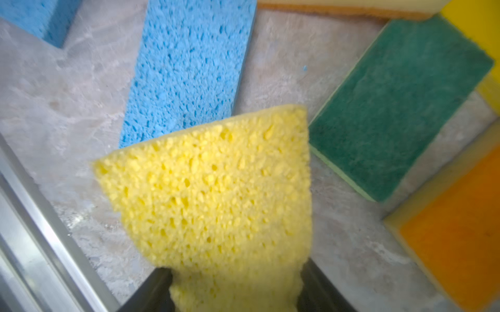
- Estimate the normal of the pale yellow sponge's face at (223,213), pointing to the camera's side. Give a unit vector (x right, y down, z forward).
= [0.10, 0.26, -0.96]
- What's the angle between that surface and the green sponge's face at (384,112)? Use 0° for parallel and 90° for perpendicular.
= 16°
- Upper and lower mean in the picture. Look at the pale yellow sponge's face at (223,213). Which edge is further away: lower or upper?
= lower
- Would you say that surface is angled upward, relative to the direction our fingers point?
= yep
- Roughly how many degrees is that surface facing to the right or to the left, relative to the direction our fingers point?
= 1° right
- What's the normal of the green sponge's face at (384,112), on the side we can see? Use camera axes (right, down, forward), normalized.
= [0.03, 0.00, -1.00]
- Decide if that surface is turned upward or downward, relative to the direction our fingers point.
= up
